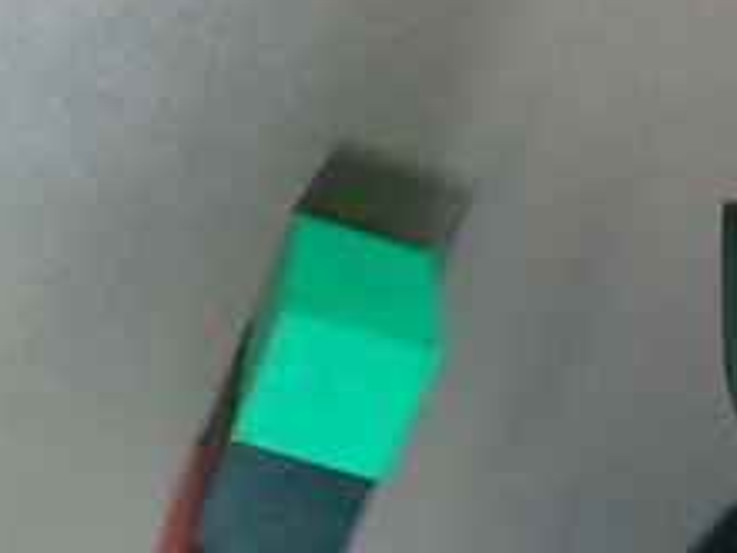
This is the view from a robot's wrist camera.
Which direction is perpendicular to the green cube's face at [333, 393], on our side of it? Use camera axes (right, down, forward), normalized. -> [-0.02, 0.56, -0.83]
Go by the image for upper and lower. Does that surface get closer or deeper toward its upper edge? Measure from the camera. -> Closer.
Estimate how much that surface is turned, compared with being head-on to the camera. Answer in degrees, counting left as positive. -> 3
